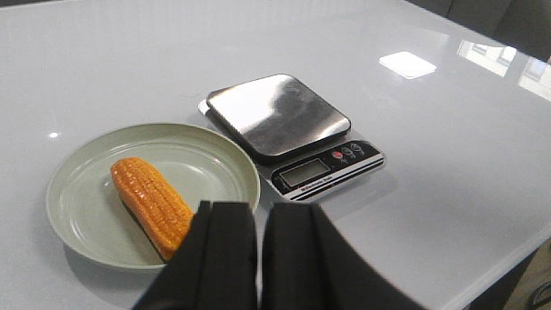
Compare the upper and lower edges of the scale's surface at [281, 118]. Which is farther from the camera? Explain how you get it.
Normal (right, down, forward): x=0.13, y=-0.76, z=-0.64
Result: Upper
